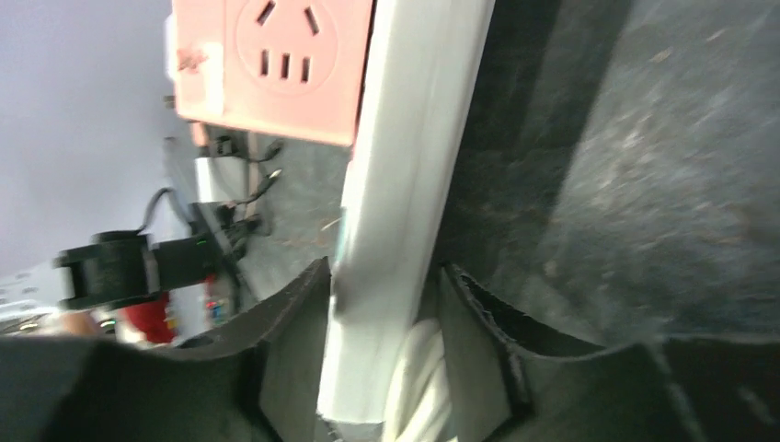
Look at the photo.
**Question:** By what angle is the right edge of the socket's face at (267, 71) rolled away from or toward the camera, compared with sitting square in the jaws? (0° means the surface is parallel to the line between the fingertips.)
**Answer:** 8 degrees away from the camera

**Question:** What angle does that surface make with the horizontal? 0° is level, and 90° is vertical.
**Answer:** 60 degrees

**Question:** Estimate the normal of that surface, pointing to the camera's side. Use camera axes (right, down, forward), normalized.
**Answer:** x=0.15, y=0.32, z=-0.94

